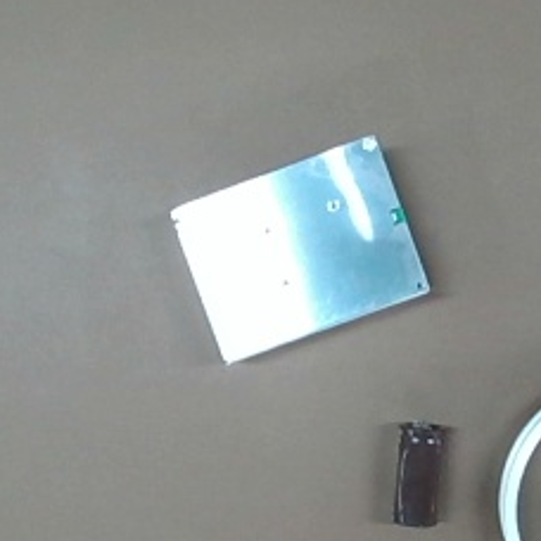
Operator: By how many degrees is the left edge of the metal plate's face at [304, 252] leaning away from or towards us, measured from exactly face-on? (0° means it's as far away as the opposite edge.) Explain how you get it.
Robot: Normal (right, down, forward): (-0.10, -0.03, -0.99)
Result: away from us by 4°
